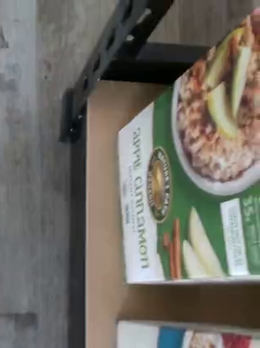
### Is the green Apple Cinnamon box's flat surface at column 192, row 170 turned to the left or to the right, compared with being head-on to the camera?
to the left

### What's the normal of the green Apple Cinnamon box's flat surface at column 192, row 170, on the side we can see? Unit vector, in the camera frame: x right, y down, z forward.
(-0.93, -0.02, -0.36)

